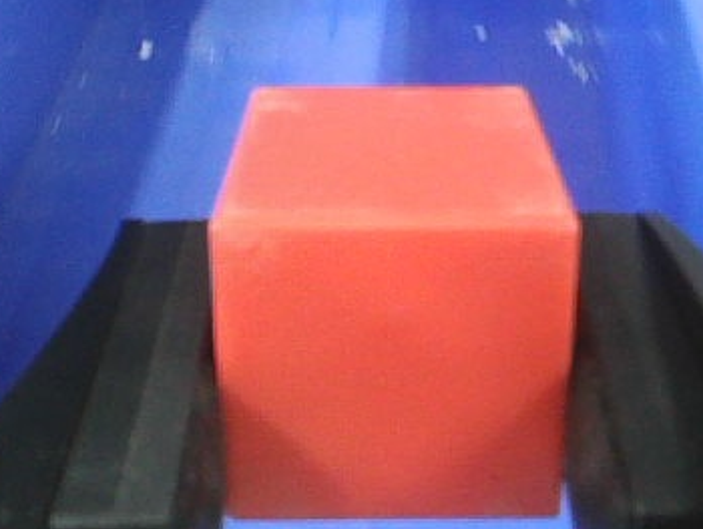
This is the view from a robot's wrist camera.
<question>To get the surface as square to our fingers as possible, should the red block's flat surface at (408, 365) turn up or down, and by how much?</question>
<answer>turn it up by 1 degree</answer>
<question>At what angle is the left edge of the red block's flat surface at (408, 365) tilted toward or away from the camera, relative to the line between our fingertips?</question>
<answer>toward by 3 degrees</answer>
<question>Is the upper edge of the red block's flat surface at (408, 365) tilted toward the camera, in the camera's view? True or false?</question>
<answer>true</answer>
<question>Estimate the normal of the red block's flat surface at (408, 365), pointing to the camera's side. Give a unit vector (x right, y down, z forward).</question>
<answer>[0.03, 0.60, -0.80]</answer>
